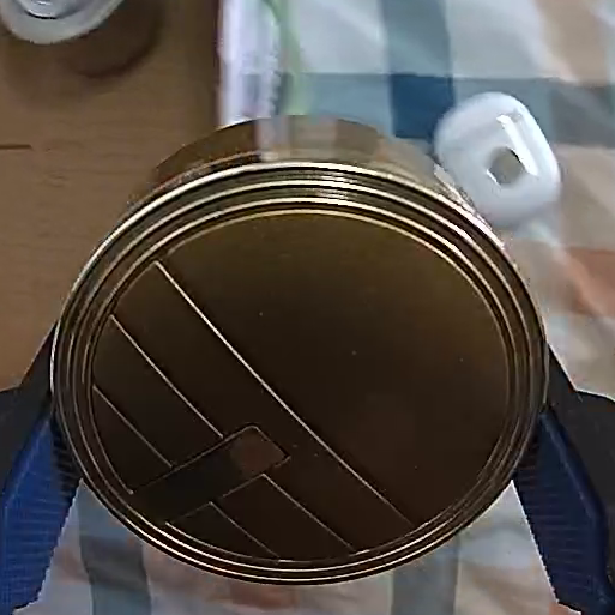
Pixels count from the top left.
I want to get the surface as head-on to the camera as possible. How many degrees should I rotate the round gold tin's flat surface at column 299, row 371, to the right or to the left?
0°.
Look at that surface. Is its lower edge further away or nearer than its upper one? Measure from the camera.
Further away.
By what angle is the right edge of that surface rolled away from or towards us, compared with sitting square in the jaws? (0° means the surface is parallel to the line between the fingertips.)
Towards us by 1°.
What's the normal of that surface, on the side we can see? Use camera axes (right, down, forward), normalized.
(0.01, 0.35, -0.94)
